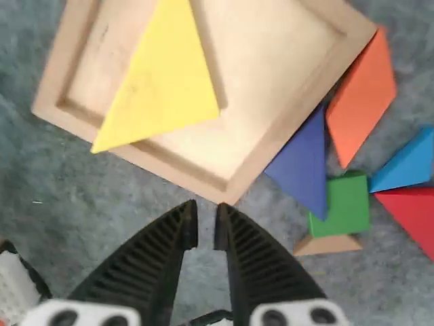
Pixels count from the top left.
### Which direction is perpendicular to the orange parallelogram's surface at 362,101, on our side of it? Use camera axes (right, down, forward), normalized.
(-0.04, 0.53, -0.85)

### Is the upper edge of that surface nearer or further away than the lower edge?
Nearer

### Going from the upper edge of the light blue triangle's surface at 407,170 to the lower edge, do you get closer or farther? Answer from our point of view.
Farther

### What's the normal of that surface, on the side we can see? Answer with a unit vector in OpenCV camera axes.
(-0.03, 0.50, -0.86)

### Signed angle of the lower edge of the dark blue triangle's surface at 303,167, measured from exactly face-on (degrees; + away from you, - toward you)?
19

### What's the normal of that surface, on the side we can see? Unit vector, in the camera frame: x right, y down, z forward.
(-0.19, 0.31, -0.93)

